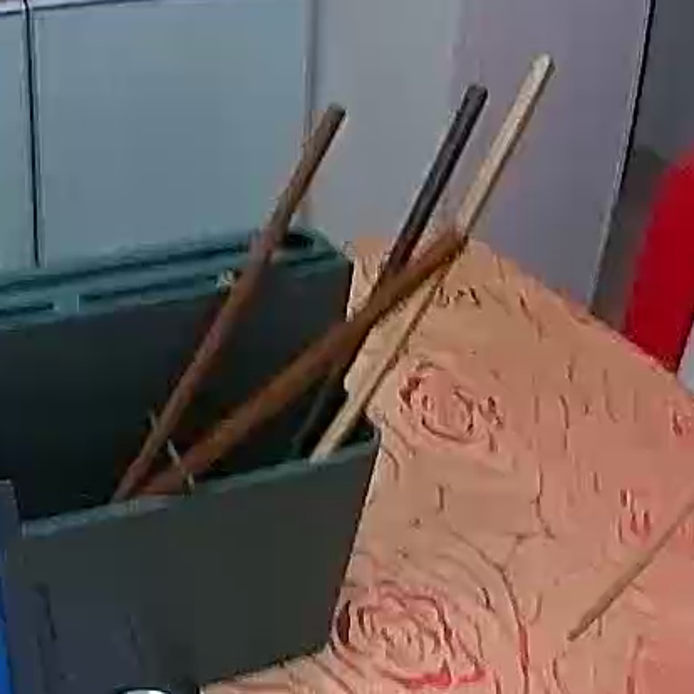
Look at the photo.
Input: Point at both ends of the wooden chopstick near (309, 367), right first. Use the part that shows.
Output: (461, 231) and (150, 497)
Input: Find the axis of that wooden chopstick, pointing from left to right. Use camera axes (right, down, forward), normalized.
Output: [0.72, -0.60, -0.34]
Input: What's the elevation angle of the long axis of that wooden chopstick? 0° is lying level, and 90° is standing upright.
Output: 52 degrees
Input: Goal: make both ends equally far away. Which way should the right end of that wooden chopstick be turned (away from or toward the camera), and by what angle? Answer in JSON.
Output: {"turn": "away", "degrees": 23}
